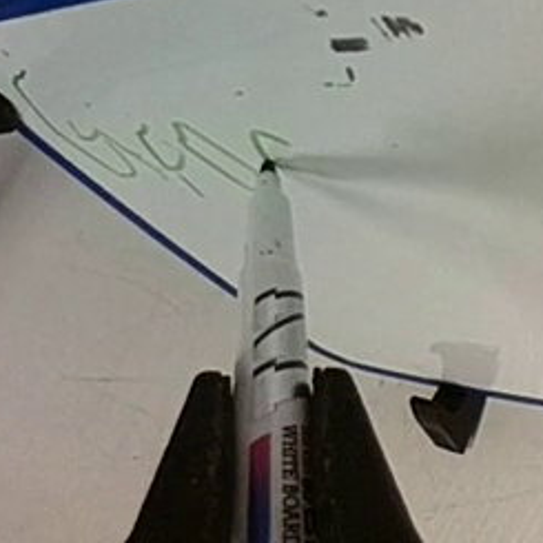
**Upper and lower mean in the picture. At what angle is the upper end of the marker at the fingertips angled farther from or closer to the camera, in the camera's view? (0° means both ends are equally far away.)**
Farther by 51°.

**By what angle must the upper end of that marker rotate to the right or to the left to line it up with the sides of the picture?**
0°.

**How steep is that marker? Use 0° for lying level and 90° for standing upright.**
25°.

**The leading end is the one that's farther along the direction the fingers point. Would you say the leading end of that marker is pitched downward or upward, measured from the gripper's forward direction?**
Down.

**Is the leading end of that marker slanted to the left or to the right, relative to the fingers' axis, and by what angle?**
0°.

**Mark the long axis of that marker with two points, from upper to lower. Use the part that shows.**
(x=270, y=162) and (x=273, y=542)

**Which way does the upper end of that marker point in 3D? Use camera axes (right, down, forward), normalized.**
x=0.00, y=-0.59, z=0.80

